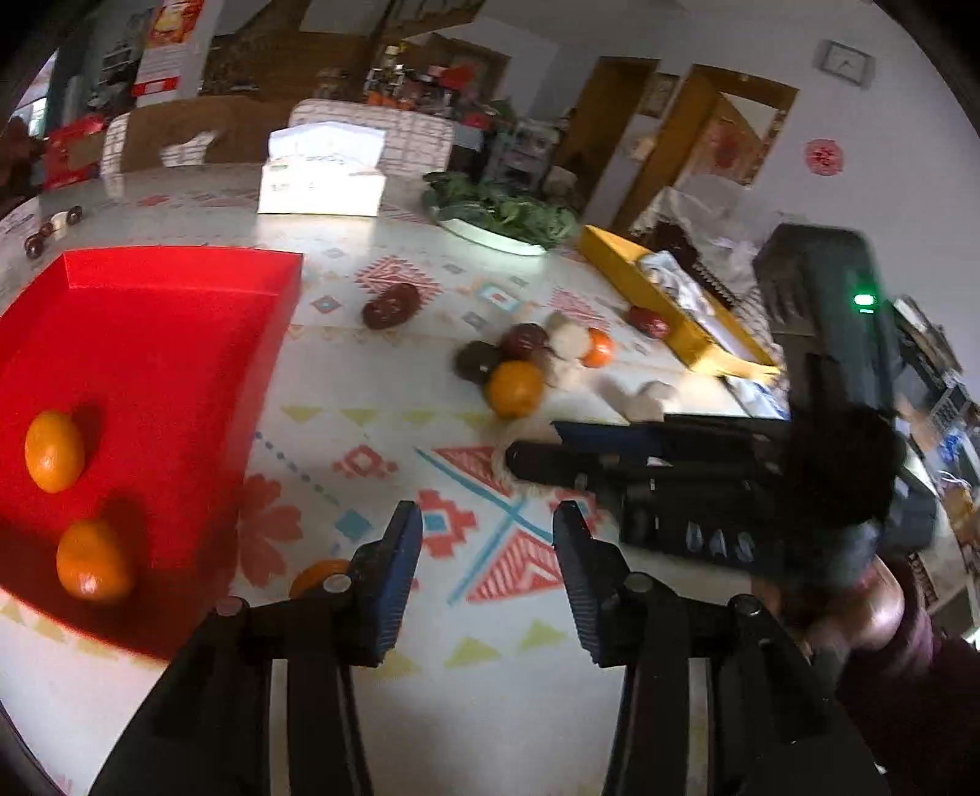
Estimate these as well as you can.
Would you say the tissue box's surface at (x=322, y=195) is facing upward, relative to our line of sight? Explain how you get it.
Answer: Normal (right, down, forward): (0.45, 0.70, -0.56)
Result: No
